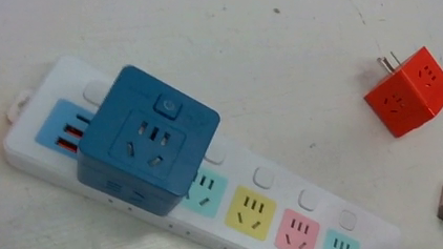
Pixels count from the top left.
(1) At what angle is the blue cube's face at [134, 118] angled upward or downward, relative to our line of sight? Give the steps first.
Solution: Normal (right, down, forward): [0.29, -0.37, -0.88]
Result: 23 degrees up.
